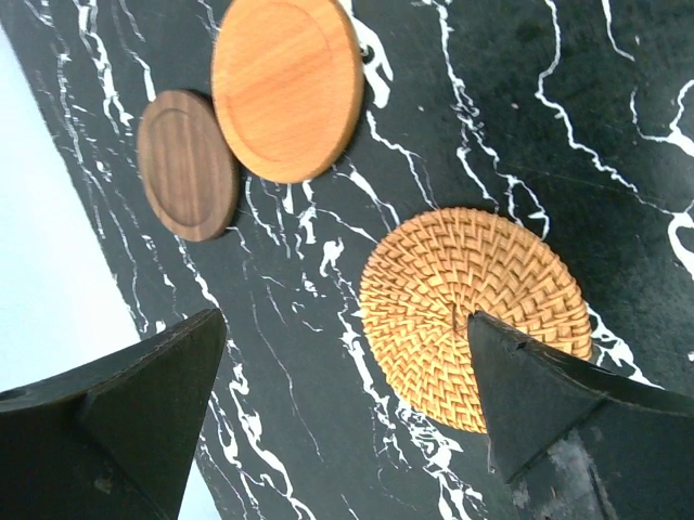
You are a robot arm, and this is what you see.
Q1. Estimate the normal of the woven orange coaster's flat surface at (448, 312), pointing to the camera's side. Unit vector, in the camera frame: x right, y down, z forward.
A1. [-0.49, 0.24, -0.84]

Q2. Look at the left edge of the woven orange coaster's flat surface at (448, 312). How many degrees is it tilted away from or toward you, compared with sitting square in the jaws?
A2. 29 degrees away

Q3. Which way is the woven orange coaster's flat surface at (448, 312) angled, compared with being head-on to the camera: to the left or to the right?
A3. left

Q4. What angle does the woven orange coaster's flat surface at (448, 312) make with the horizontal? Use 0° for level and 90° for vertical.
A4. 5 degrees

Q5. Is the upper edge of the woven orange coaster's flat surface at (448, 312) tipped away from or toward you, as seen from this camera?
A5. toward

